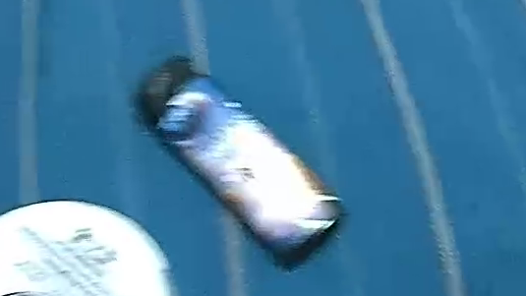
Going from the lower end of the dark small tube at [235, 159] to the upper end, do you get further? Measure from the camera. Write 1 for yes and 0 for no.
1
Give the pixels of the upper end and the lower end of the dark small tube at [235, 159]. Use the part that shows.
[148, 75] and [320, 246]
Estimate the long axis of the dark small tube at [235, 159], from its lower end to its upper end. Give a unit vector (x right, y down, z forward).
(-0.66, -0.66, 0.35)
